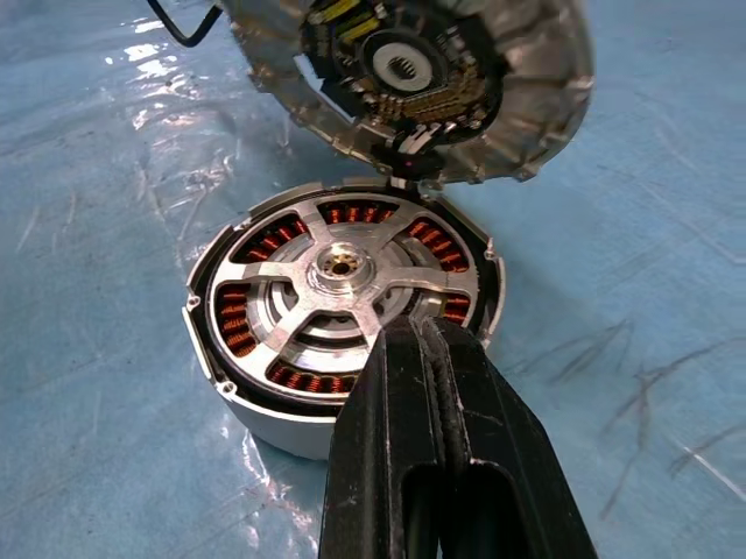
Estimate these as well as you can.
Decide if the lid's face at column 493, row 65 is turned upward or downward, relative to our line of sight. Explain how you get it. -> Normal (right, down, forward): [-0.55, 0.73, -0.41]
Result: Down
